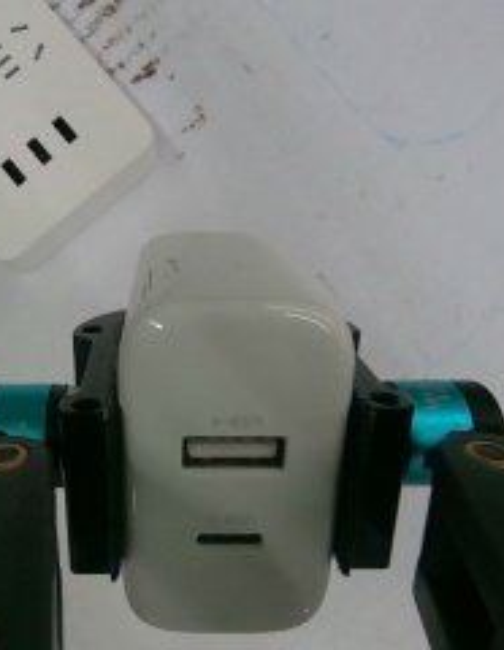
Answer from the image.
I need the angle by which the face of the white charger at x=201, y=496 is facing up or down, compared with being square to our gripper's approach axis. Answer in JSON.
{"direction": "none", "degrees": 0}
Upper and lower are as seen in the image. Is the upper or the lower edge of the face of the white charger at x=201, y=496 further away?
the lower edge
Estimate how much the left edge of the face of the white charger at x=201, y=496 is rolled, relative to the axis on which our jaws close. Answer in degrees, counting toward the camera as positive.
-1
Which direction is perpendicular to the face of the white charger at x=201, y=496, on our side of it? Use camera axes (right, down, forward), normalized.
(0.15, 0.31, -0.94)
